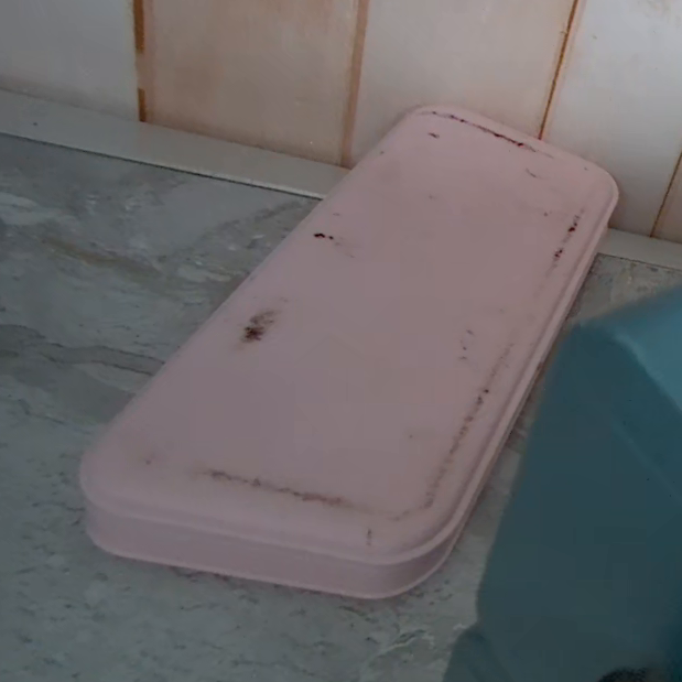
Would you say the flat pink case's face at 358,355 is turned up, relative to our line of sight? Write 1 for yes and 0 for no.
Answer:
1
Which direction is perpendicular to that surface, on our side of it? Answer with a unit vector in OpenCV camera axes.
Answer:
(0.02, -0.61, -0.79)
